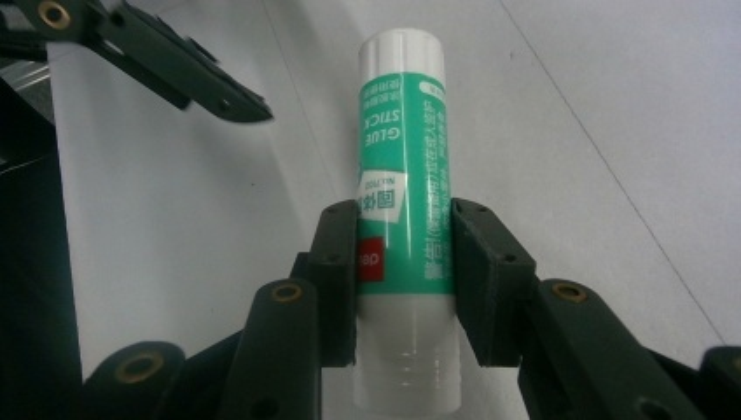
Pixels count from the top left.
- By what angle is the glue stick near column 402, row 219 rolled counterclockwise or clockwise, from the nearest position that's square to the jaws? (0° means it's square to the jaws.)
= 0°
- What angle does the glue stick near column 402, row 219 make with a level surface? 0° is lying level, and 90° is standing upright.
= 4°
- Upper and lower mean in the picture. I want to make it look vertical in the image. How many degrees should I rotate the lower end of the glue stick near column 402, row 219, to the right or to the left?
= turn it left by 1°
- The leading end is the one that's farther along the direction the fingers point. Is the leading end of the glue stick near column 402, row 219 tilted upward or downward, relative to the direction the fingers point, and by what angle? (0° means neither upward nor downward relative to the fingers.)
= up by 60°
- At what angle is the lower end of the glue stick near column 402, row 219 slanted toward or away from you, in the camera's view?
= toward by 13°
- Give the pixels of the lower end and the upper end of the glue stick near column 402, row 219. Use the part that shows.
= column 404, row 414 and column 400, row 29
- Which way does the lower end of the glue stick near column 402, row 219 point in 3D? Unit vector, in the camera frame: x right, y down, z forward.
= [-0.01, 0.98, -0.21]
